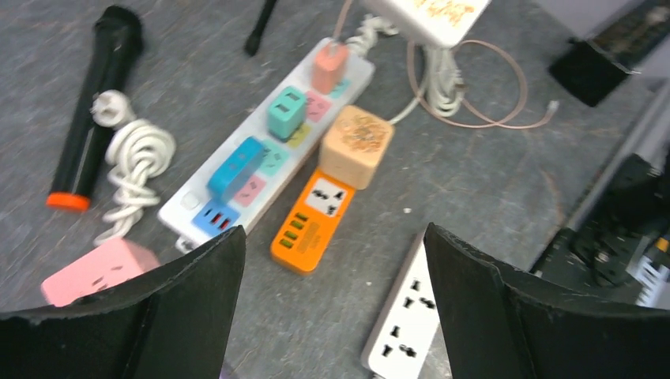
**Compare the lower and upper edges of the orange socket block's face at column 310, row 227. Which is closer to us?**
Lower

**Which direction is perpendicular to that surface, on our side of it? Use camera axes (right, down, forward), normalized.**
(0.16, -0.36, -0.92)

